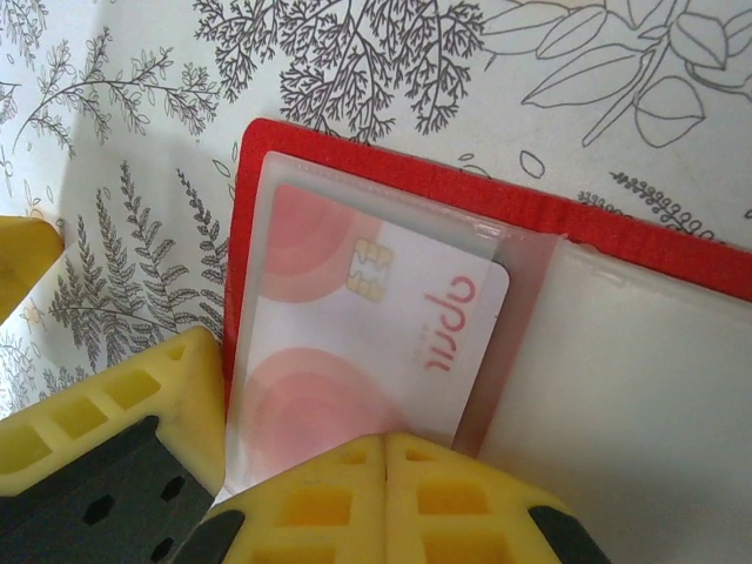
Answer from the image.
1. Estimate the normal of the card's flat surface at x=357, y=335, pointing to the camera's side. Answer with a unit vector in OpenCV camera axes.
[-0.54, 0.18, -0.82]
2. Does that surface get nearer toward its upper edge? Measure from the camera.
yes
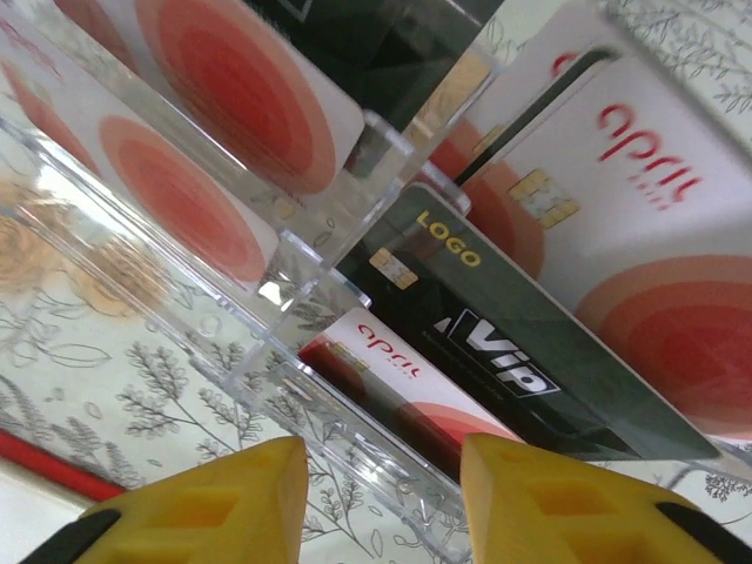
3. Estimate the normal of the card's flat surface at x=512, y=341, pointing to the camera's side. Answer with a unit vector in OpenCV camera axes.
[-0.46, 0.65, -0.60]
